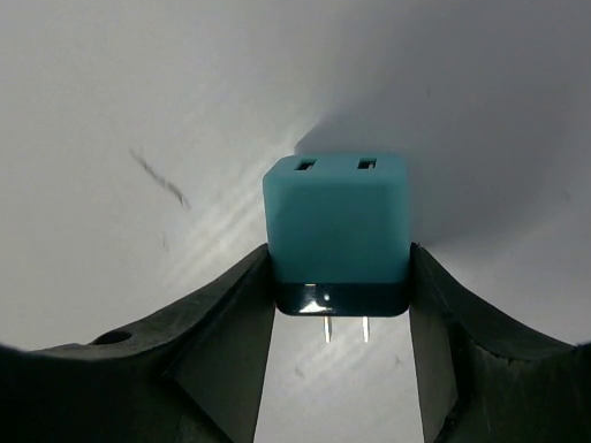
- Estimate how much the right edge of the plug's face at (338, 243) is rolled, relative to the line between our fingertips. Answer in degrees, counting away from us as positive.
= -3
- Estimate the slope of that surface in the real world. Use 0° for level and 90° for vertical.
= 2°.
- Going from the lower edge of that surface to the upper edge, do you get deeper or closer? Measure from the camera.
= Closer.
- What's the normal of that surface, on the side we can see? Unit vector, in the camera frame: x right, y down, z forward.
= [-0.19, 0.37, -0.91]
